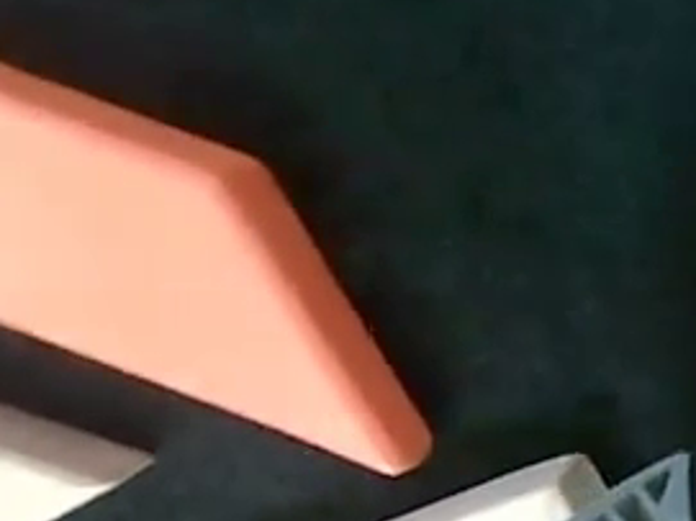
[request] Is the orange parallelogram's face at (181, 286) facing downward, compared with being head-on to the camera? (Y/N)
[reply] Y
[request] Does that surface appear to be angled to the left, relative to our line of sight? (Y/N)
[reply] Y
